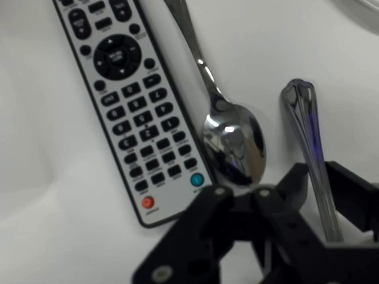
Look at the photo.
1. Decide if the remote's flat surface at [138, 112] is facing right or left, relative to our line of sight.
left
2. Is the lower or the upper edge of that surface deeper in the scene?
upper
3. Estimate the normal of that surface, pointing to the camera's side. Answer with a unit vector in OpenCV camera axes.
x=-0.24, y=-0.12, z=-0.96
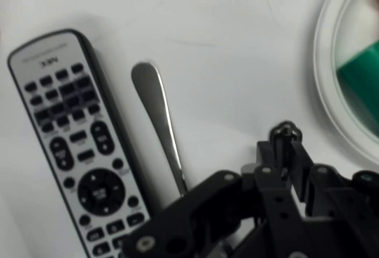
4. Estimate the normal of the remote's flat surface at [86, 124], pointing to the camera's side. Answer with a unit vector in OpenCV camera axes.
x=-0.15, y=0.06, z=-0.99
